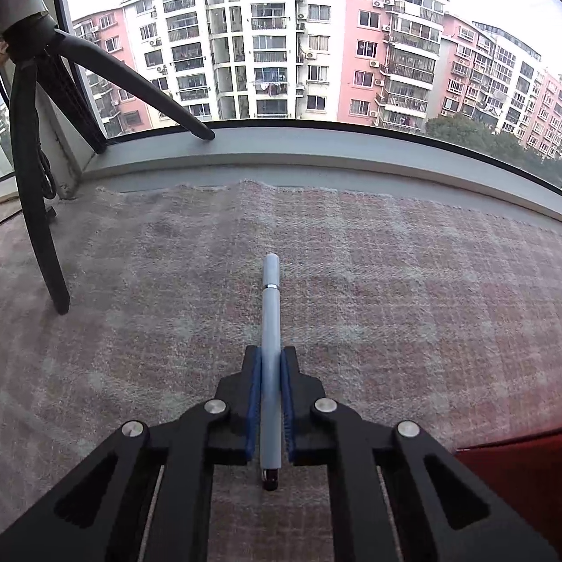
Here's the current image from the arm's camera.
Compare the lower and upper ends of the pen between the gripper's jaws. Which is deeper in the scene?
the upper end
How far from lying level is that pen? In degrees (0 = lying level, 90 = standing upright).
2°
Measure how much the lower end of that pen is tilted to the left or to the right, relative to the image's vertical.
0°
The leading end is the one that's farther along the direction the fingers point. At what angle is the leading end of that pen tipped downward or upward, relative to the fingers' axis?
upward by 41°
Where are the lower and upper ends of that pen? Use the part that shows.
<272, 490> and <270, 253>
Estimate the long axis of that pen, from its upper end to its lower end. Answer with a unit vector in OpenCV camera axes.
x=0.03, y=0.82, z=-0.57
